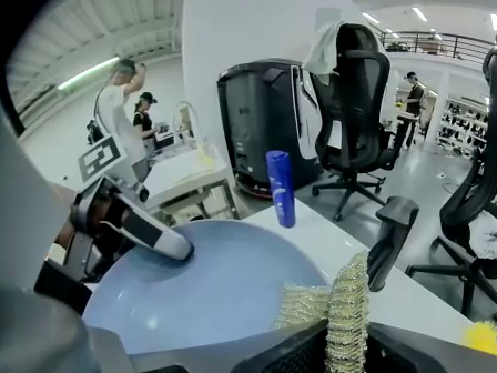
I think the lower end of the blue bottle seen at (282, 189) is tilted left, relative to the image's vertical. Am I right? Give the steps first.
Ends: lower (288, 227); upper (276, 150)
Result: No.
